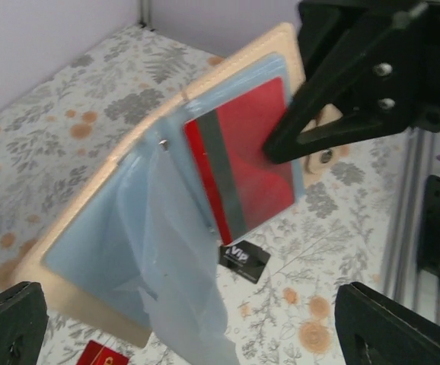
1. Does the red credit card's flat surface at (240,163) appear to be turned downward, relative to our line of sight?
yes
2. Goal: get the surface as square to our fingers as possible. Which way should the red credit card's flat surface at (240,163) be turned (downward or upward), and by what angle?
turn it upward by 6 degrees
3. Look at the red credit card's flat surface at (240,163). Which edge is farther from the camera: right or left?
the right edge
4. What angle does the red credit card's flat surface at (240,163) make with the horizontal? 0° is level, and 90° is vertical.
68 degrees
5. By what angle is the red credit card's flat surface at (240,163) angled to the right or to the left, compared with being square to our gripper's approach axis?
to the right by 23 degrees
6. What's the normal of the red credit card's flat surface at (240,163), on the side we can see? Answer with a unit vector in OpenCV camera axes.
x=0.46, y=0.47, z=-0.75
